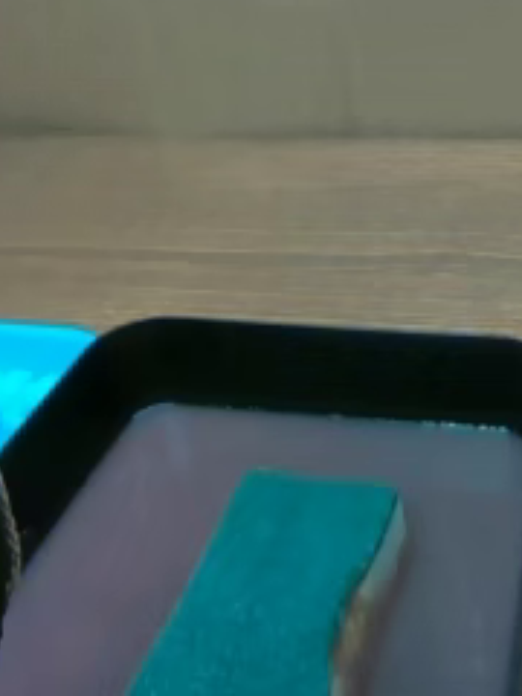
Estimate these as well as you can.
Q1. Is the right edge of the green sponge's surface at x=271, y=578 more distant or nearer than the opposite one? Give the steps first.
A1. Normal (right, down, forward): (-0.13, -0.83, -0.54)
Result: Nearer.

